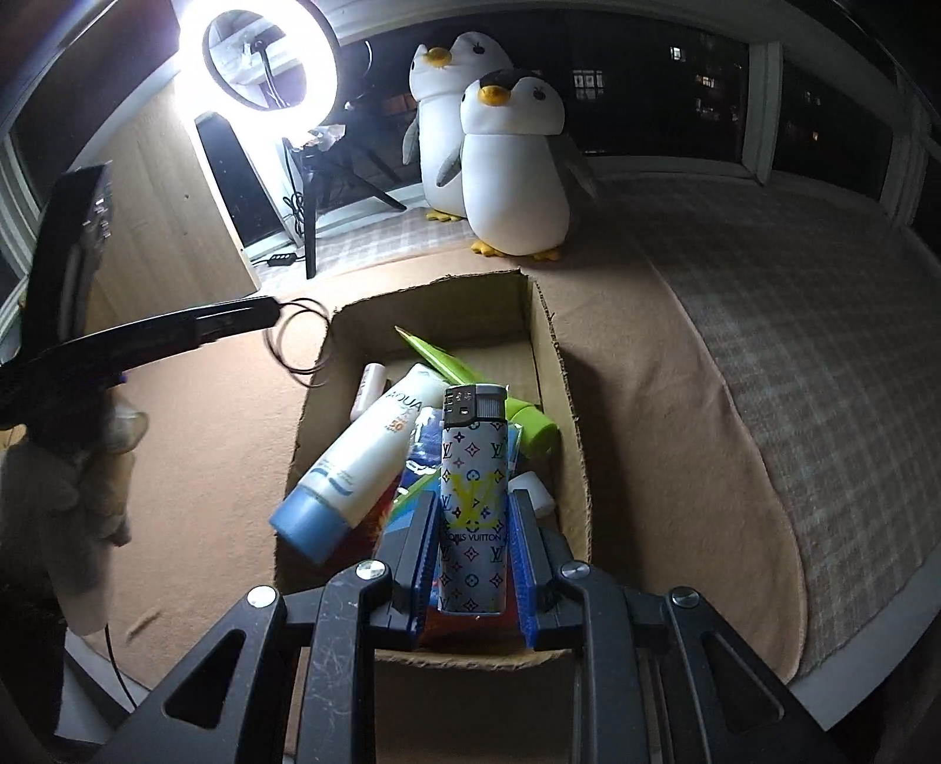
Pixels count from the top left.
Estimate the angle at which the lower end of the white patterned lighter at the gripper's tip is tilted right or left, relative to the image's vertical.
Right by 1 degree.
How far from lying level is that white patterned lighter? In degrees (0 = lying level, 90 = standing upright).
15 degrees.
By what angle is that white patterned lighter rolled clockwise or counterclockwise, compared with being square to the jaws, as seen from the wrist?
Counterclockwise by 1 degree.
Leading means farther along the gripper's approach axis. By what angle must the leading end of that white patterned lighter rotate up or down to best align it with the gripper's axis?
Turn it down by 58 degrees.
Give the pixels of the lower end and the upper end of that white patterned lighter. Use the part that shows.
(474,615) and (472,384)
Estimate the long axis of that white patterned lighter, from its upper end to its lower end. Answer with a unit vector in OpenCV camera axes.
x=0.01, y=0.93, z=-0.37
